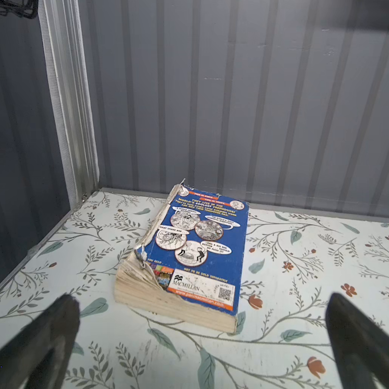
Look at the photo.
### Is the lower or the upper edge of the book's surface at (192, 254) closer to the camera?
Lower

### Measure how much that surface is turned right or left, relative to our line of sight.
Right by 7°

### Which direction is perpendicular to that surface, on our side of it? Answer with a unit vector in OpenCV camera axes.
[0.09, -0.84, -0.53]

